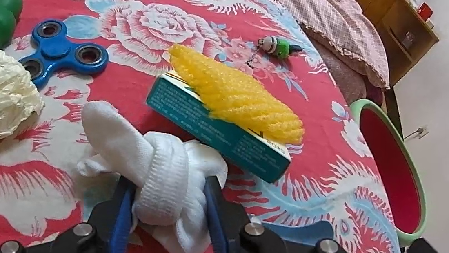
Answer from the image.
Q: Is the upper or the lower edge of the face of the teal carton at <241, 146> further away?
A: Lower
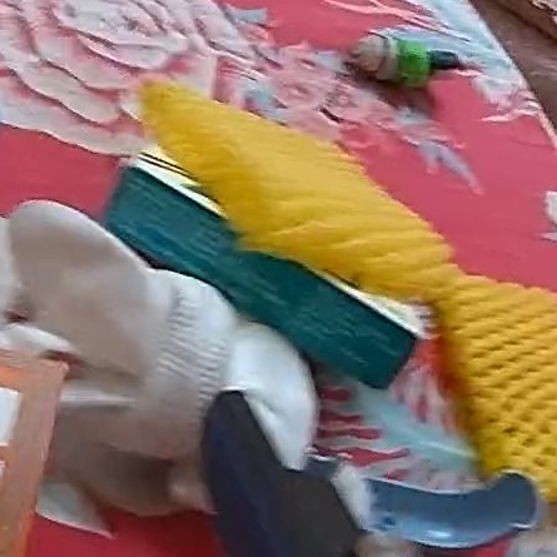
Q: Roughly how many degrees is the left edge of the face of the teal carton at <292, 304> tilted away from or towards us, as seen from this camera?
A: 0°
